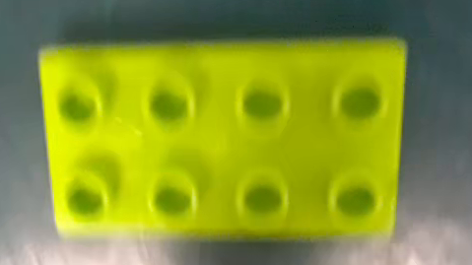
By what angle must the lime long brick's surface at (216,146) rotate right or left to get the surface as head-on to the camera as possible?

Turn it 2° right.

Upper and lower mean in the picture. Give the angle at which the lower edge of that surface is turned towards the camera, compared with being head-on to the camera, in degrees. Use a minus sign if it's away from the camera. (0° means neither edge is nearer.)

-8

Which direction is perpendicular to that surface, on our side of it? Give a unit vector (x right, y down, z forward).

(-0.01, 0.12, -0.99)

